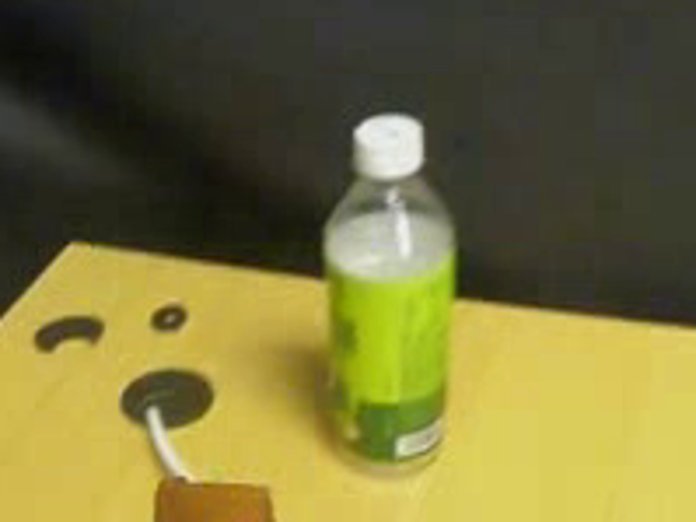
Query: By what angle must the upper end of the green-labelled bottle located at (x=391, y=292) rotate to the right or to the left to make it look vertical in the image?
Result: turn it 1 deg to the right
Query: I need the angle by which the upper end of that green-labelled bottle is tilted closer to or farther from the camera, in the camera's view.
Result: 24 deg closer to the camera
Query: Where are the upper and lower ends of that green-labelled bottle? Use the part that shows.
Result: (x=387, y=117) and (x=391, y=467)
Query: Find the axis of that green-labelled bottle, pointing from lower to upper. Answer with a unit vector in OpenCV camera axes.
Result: (-0.02, -0.93, -0.36)
